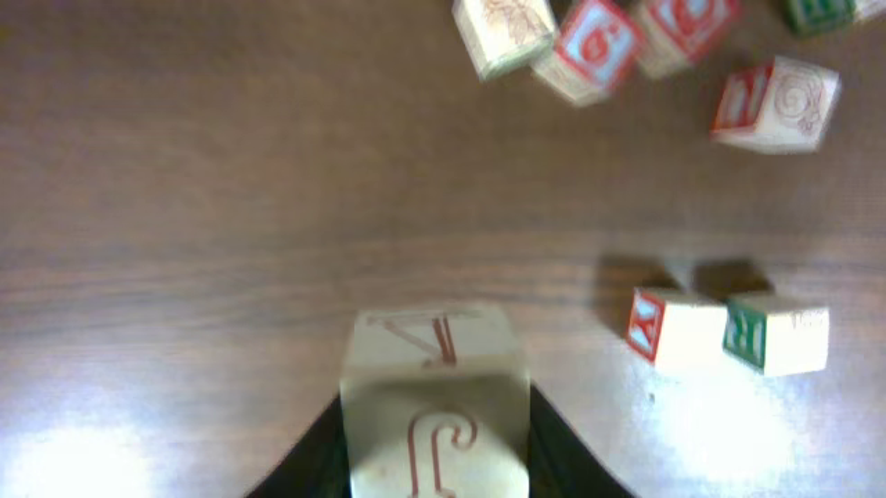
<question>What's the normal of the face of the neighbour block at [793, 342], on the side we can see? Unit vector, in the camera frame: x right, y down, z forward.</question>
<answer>[0.08, 0.16, -0.98]</answer>
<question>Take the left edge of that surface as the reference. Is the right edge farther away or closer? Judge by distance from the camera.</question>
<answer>Farther away</answer>
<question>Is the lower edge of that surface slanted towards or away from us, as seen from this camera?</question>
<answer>Away from us</answer>
